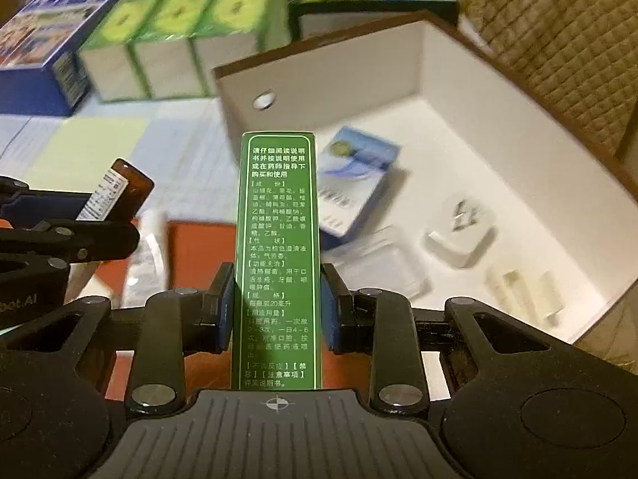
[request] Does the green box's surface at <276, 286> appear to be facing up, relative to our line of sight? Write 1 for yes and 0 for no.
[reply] 1
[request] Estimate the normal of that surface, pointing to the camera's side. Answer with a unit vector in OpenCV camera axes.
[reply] [0.07, -0.39, -0.92]
